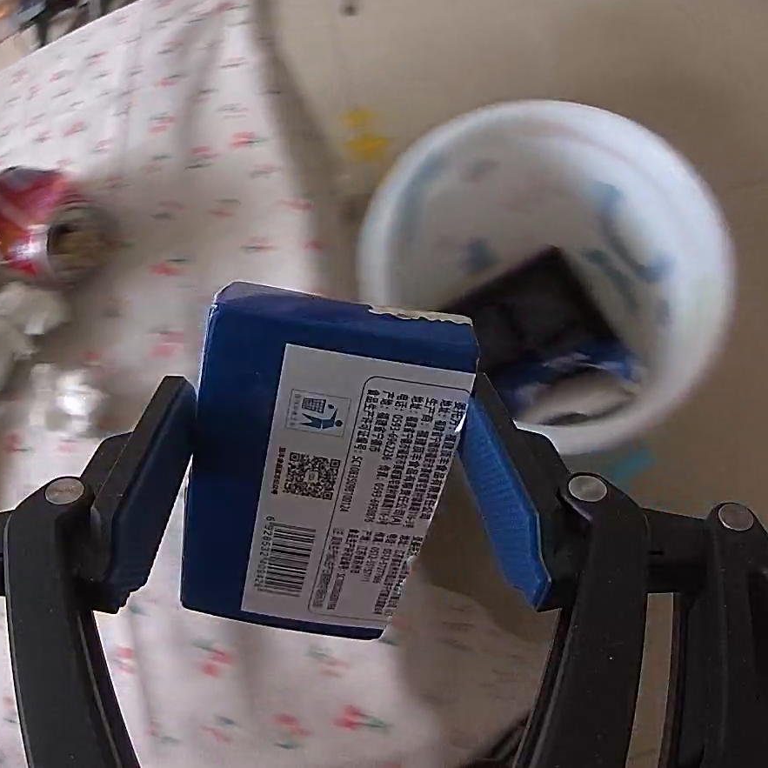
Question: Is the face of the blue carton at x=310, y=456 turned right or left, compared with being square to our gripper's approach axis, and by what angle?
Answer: 1° left

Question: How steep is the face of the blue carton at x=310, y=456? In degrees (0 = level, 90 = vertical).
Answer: 37°

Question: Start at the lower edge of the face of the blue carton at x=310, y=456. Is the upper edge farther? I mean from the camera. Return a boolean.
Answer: false

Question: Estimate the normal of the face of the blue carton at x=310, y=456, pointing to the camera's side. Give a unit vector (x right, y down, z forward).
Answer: [0.08, 0.36, -0.93]

